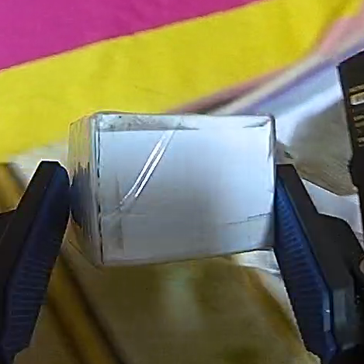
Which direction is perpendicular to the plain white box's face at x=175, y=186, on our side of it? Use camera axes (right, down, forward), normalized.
(0.32, 0.07, -0.95)
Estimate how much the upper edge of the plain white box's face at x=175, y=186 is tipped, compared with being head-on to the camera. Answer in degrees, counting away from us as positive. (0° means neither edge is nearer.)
-5
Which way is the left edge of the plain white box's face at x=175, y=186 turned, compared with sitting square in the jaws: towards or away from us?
towards us
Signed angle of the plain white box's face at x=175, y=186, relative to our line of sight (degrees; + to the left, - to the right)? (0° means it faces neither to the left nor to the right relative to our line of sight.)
-18
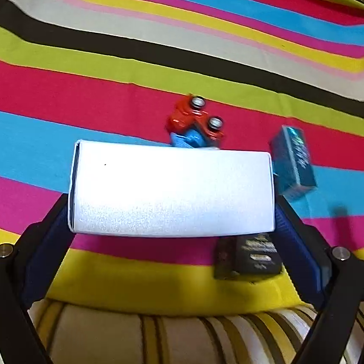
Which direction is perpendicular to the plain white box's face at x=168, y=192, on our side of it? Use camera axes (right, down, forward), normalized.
(0.19, -0.13, -0.97)
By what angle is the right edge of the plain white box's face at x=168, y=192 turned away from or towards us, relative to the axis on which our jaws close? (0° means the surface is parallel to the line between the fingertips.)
away from us by 8°
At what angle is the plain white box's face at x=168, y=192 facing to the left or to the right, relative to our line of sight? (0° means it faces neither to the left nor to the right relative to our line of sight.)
to the right by 8°
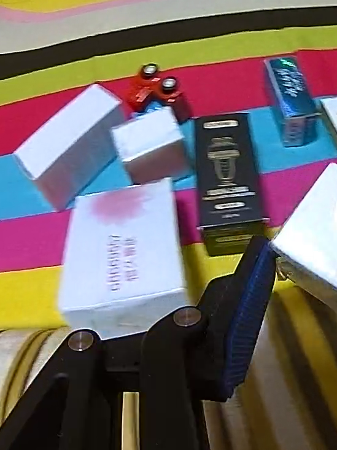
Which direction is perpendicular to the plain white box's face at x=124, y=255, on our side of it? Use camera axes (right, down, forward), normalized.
(-0.22, -0.74, -0.63)
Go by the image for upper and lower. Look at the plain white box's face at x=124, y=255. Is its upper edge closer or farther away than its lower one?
farther away
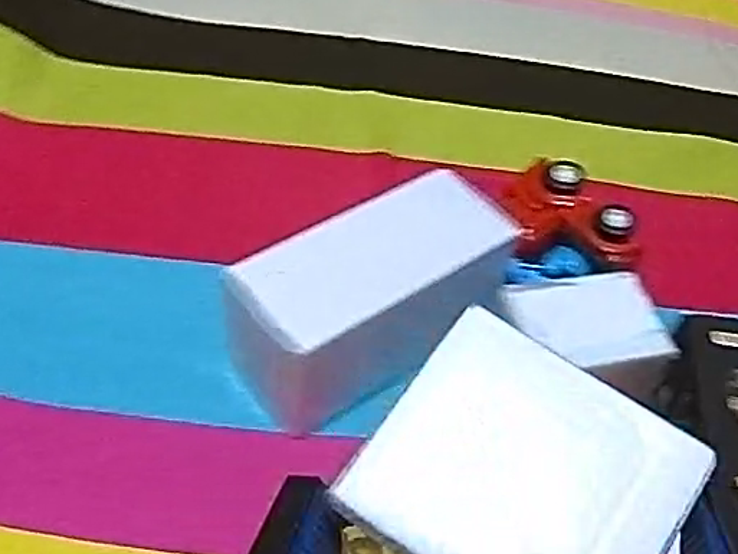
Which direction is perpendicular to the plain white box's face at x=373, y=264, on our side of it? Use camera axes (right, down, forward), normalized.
(0.11, -0.65, -0.75)
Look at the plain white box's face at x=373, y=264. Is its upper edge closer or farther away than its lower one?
farther away
